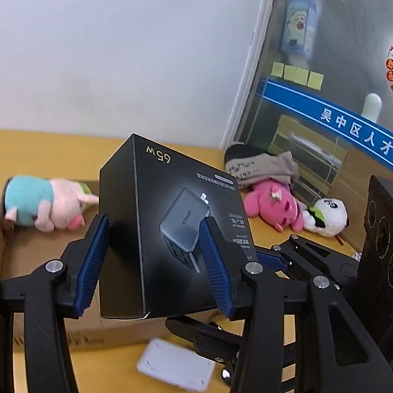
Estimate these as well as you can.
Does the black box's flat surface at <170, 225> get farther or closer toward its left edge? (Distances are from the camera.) closer
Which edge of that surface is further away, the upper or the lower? the upper edge
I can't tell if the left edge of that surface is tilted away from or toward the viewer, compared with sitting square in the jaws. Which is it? toward the viewer
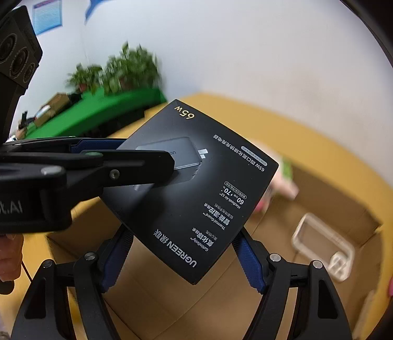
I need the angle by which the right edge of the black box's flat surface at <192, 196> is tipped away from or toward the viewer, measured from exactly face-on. 1° away from the viewer
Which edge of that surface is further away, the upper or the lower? the upper edge
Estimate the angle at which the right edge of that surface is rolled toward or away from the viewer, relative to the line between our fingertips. 3° toward the viewer
